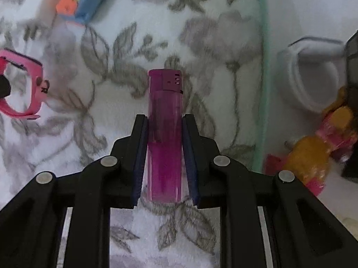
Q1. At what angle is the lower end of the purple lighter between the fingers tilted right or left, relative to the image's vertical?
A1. 0 degrees

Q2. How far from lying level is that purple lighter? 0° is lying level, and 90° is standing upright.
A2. 10 degrees

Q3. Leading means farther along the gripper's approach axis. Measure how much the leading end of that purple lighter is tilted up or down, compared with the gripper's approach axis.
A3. 64 degrees up

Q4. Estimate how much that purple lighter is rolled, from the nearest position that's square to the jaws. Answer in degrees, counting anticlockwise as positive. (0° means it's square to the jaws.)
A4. 0

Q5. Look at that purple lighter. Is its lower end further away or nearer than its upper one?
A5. further away

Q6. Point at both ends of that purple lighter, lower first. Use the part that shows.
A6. (164, 202) and (164, 69)

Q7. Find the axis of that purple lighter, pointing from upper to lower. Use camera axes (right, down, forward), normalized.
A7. [0.00, 0.99, 0.14]

